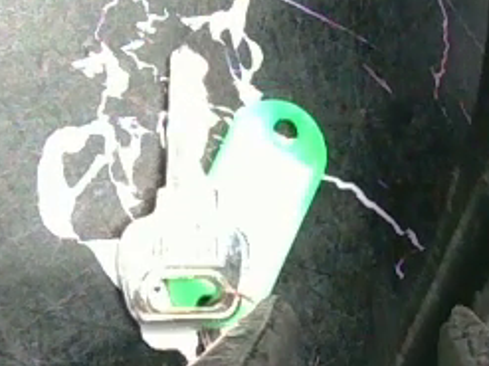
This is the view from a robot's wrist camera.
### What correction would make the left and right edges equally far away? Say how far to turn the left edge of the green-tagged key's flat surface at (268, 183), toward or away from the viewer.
Turn it away from the viewer by 22°.

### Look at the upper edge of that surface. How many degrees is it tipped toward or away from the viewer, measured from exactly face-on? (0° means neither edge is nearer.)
Away by 4°.

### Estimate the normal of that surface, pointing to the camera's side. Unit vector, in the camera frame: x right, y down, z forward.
[0.35, -0.07, -0.93]

